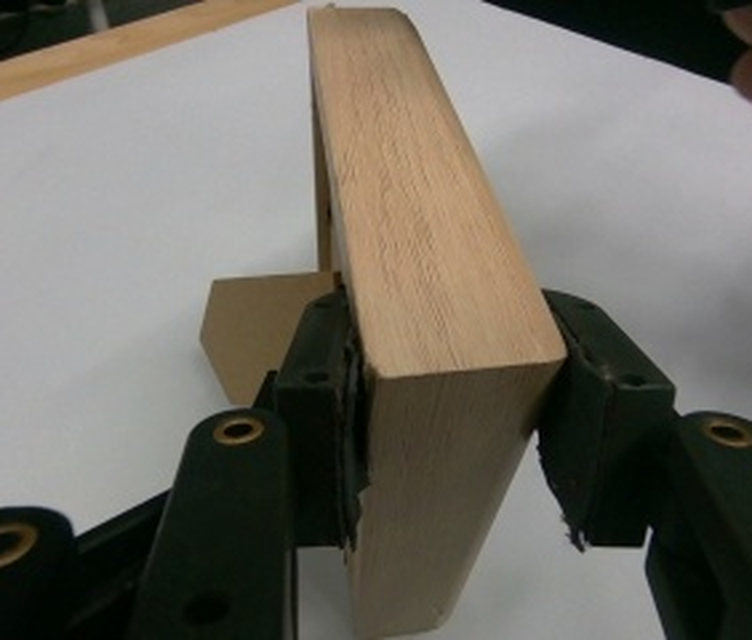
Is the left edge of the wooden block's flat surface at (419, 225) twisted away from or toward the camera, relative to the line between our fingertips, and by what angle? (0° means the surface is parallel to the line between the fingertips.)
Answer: 2 deg toward
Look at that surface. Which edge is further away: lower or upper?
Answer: upper
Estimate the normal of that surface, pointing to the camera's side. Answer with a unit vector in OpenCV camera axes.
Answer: x=0.01, y=-0.66, z=-0.75
